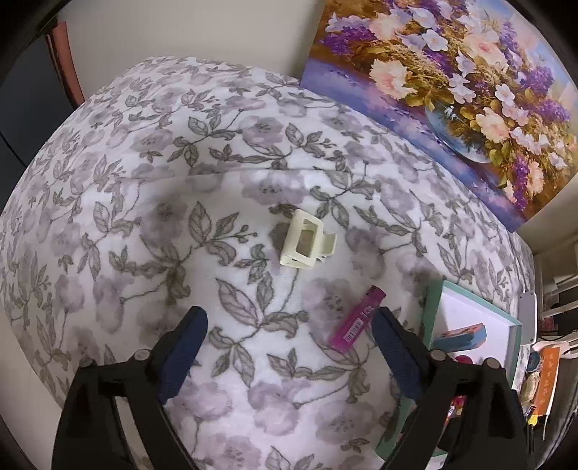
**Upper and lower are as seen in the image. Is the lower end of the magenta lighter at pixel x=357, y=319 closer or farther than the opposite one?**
closer

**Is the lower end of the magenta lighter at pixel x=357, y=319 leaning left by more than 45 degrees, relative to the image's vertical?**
no

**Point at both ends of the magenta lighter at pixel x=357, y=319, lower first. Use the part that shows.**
x=334, y=350 and x=379, y=288

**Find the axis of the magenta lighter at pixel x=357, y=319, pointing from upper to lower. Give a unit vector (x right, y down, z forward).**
(-0.65, 0.65, -0.38)

